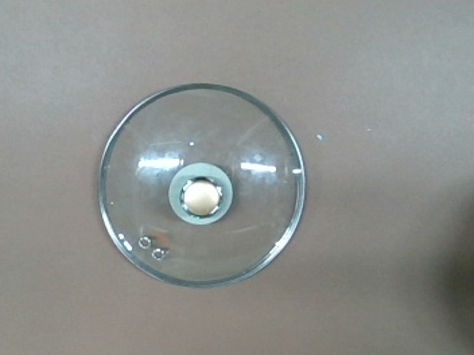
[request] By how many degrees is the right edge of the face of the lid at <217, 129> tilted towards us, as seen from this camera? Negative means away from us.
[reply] -4
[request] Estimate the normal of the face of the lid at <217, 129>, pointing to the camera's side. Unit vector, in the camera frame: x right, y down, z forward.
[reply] (0.10, 0.11, -0.99)
